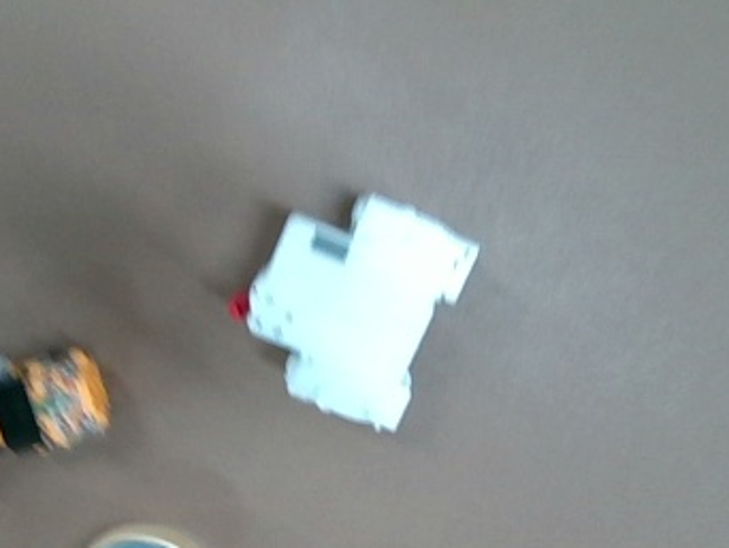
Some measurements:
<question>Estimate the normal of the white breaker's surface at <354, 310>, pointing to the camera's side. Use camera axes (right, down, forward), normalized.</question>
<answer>(0.06, 0.11, -0.99)</answer>
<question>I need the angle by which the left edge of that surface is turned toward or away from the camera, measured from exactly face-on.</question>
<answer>3° toward the camera</answer>
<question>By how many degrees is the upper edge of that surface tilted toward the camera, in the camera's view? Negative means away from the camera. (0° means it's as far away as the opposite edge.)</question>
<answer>9</answer>
